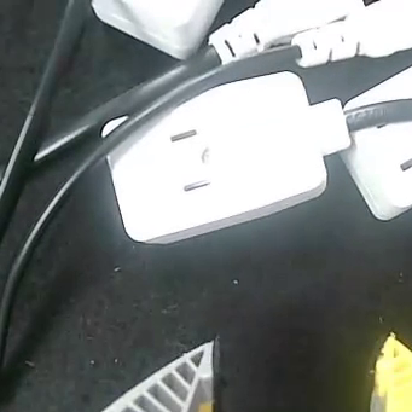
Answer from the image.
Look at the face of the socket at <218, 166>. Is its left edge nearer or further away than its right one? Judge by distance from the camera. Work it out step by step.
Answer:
Normal (right, down, forward): [-0.19, -0.14, -0.97]
Result: Further away
